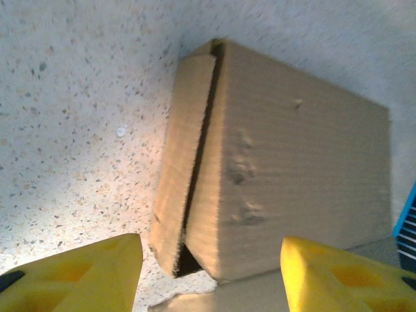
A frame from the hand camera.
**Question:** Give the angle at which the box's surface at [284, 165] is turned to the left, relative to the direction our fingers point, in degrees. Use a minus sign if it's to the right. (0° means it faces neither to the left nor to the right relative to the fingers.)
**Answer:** -40

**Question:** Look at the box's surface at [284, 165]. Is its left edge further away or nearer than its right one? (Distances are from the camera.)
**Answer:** nearer

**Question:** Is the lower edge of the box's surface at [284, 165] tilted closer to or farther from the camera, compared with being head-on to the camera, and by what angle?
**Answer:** farther by 4°

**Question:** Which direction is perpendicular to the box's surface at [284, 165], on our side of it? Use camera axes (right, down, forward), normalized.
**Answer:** (0.59, 0.02, -0.81)

